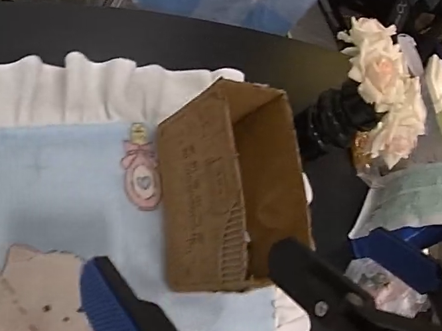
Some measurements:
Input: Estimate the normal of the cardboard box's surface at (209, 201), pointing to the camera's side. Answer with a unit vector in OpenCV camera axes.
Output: x=-0.74, y=-0.02, z=-0.67
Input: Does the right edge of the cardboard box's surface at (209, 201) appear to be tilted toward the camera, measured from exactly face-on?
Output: Yes.
